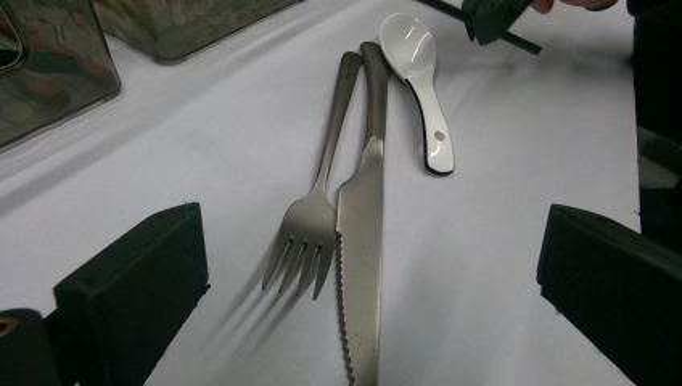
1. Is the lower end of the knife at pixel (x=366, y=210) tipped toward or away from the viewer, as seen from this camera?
Toward.
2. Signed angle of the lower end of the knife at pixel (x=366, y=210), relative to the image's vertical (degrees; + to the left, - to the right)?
5
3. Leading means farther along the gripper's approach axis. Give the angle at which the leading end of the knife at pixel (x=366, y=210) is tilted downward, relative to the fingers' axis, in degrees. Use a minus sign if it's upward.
-34
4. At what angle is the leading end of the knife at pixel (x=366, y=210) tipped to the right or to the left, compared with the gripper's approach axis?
8° right.
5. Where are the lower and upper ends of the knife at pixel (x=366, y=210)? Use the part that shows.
(x=349, y=384) and (x=381, y=42)
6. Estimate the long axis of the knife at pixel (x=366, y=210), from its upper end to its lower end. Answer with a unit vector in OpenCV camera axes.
(-0.12, 0.78, -0.62)
